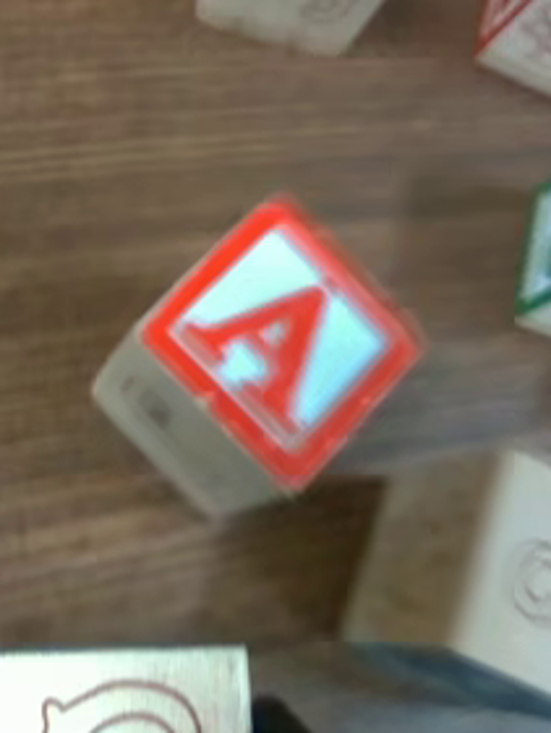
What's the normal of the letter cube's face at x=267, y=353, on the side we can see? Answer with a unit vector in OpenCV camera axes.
[0.37, -0.28, -0.89]
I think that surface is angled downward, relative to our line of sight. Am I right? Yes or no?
no
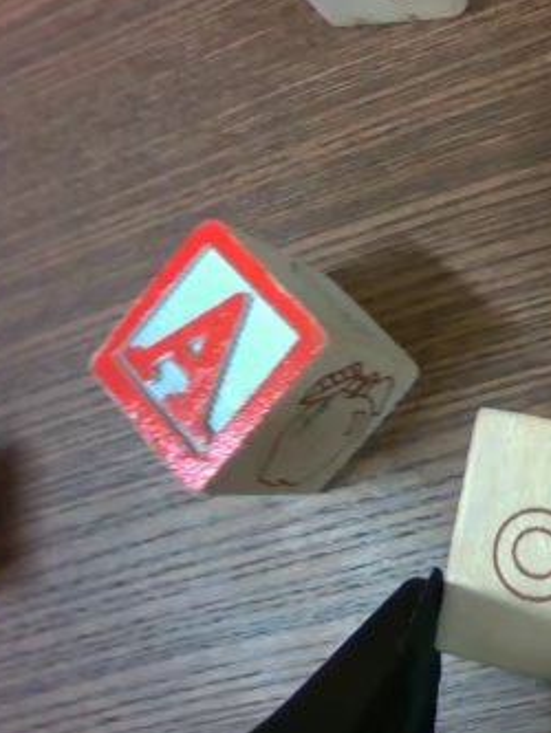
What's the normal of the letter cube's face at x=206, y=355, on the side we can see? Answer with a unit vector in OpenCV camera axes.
[-0.57, -0.13, -0.81]
